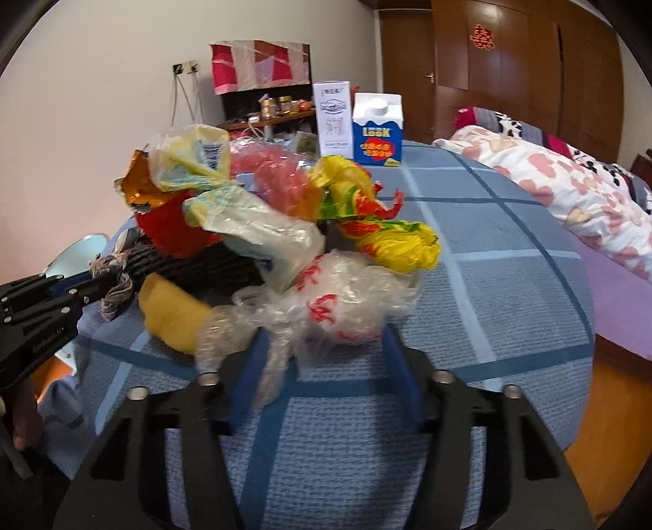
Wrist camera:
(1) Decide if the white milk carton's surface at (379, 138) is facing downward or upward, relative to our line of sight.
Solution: down
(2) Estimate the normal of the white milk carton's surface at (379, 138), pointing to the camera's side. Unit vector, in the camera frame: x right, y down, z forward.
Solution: x=-0.20, y=0.62, z=-0.76
